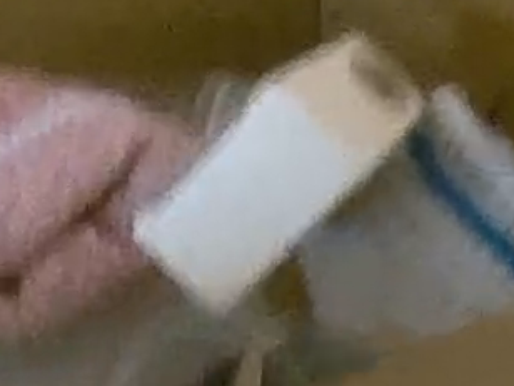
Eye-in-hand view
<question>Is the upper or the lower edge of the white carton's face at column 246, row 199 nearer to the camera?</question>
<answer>the upper edge</answer>
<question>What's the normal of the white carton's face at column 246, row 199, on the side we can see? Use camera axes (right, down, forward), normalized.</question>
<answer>x=-0.20, y=0.28, z=-0.94</answer>
